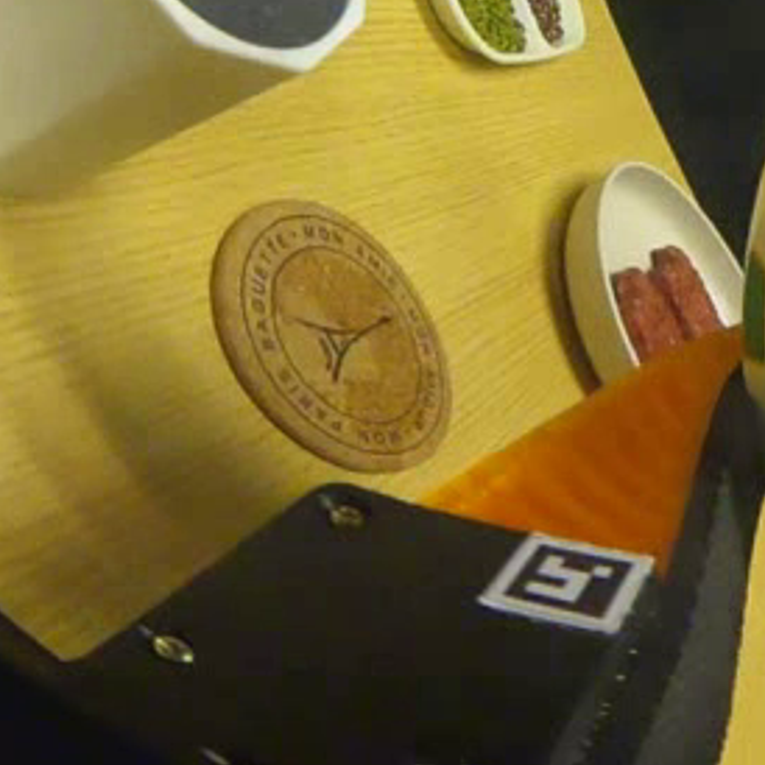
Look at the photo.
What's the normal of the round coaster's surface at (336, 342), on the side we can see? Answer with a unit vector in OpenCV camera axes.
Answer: [0.70, -0.29, -0.66]
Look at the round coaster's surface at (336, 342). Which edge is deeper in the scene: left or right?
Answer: The right edge.
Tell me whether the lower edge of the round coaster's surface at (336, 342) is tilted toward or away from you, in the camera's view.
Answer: Toward.
